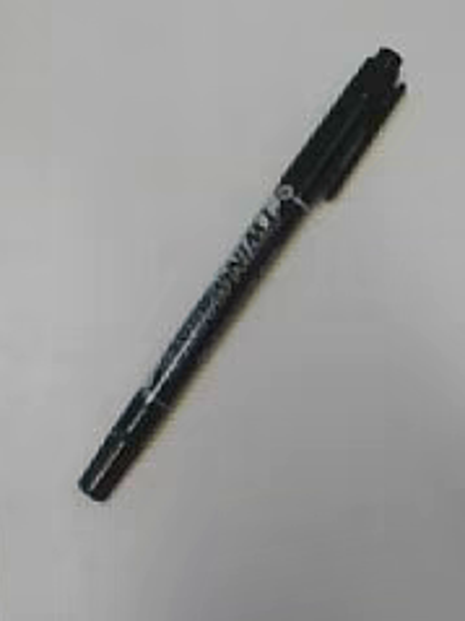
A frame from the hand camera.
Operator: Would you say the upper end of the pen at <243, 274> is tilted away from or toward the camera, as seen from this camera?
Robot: Away.
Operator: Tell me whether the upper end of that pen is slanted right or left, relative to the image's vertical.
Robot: Right.
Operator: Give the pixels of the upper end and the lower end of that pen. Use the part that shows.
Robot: <401, 56> and <84, 492>
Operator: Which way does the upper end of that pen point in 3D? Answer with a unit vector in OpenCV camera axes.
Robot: [0.58, -0.80, 0.17]
